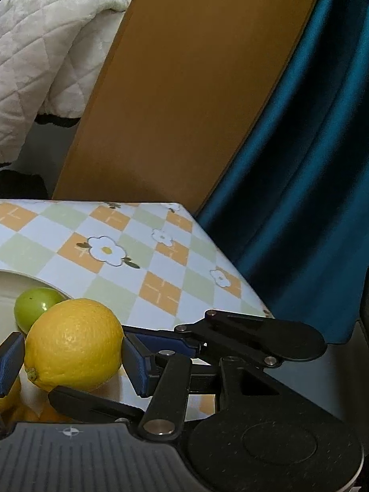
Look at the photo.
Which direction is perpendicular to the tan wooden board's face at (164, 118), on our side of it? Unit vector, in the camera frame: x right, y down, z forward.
x=0.18, y=0.64, z=-0.75
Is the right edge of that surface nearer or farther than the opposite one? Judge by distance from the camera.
Farther
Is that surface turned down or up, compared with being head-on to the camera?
Down
